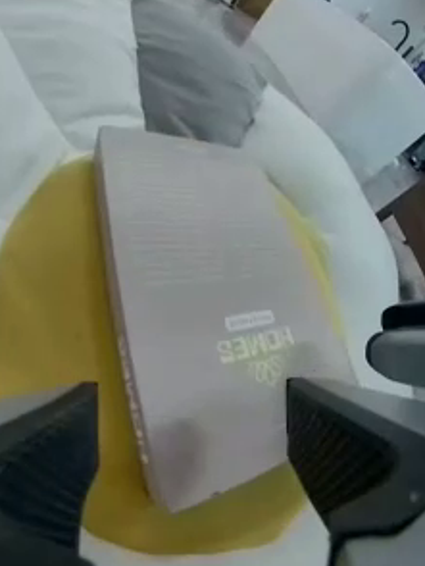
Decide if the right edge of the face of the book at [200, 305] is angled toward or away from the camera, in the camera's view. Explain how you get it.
Normal (right, down, forward): (0.47, -0.41, -0.78)
Result: away
